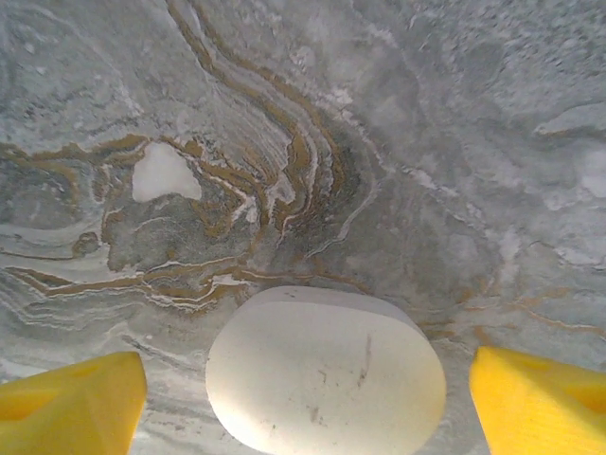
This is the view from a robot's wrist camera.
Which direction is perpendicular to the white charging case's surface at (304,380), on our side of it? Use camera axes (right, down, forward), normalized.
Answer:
x=-0.09, y=-0.04, z=-1.00
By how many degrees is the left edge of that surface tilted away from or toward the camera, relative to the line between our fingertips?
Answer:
5 degrees away.
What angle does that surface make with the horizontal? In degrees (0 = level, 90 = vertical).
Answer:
9 degrees.
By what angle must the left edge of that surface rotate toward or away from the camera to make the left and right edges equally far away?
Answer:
Turn it 5 degrees toward the camera.
